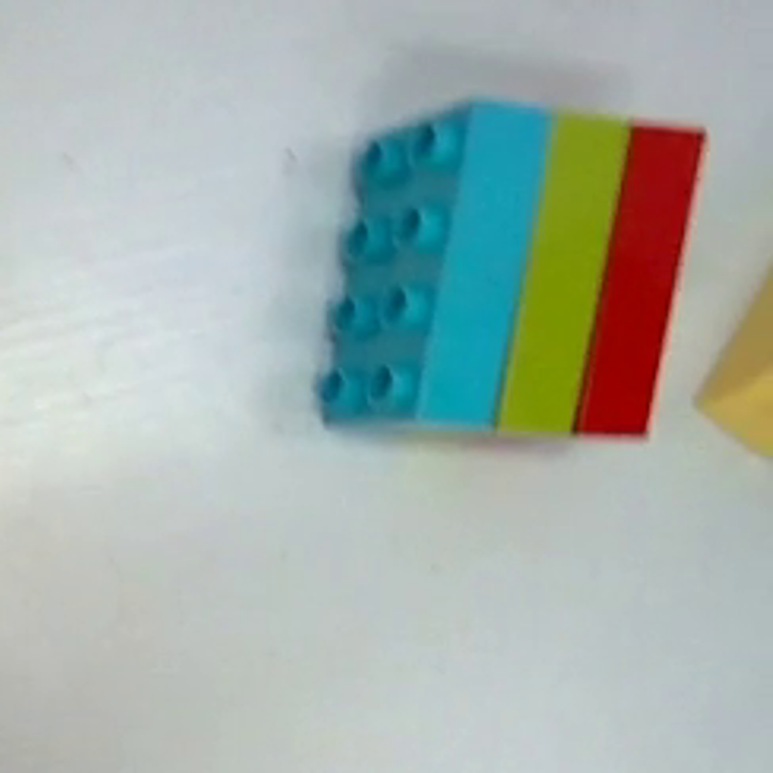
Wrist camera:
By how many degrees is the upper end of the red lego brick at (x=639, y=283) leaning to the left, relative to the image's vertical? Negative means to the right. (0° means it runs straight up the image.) -10
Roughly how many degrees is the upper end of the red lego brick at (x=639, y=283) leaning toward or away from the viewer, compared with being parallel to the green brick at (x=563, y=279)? Toward by 2 degrees.
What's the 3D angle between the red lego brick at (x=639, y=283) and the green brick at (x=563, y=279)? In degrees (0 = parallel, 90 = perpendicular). 3 degrees.
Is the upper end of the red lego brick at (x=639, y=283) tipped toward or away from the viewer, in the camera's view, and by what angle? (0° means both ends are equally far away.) Away by 7 degrees.
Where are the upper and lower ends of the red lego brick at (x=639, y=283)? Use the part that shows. (x=668, y=120) and (x=614, y=432)
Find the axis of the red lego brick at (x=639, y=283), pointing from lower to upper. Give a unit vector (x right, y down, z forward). [0.05, -1.00, 0.06]
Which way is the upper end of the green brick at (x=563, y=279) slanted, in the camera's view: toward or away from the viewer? Away.
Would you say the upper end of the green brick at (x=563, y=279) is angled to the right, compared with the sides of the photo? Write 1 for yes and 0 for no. 1
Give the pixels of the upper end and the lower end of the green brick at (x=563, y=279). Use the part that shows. (x=596, y=111) and (x=535, y=432)
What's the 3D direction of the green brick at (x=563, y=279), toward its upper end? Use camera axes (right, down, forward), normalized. [0.08, -0.99, 0.09]
